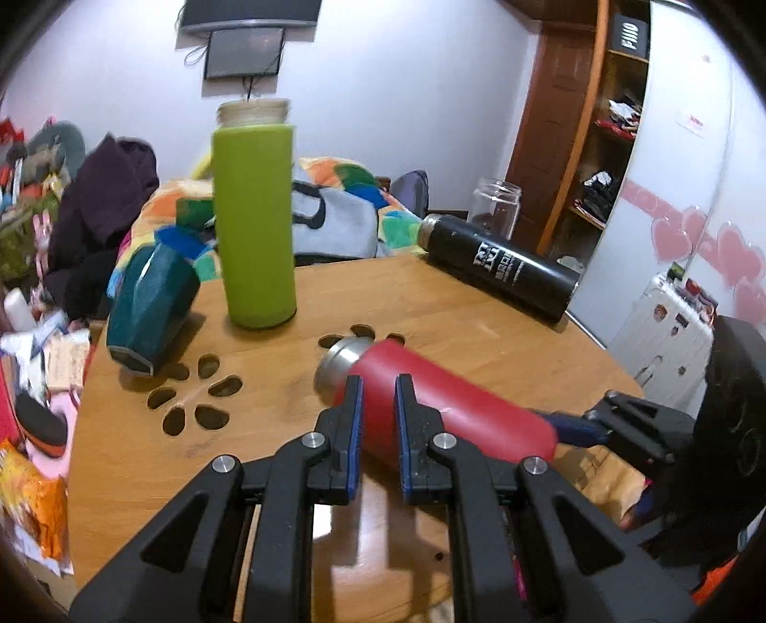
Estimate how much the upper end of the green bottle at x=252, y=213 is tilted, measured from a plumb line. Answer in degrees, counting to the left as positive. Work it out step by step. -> Ends: upper x=255, y=98; lower x=264, y=328
Axis, lower to upper (right, down, forward): [0.12, -0.81, -0.58]
Up: [0.13, -0.81, -0.58]
Result: 0
